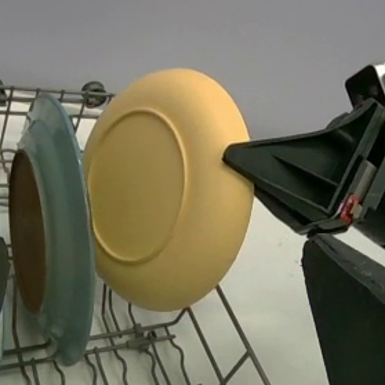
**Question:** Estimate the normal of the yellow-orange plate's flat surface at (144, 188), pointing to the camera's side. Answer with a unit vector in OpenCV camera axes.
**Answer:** [-0.63, -0.09, -0.77]

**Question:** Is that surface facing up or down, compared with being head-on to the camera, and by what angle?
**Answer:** Up by 8 degrees.

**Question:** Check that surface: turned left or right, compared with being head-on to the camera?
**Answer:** Left.

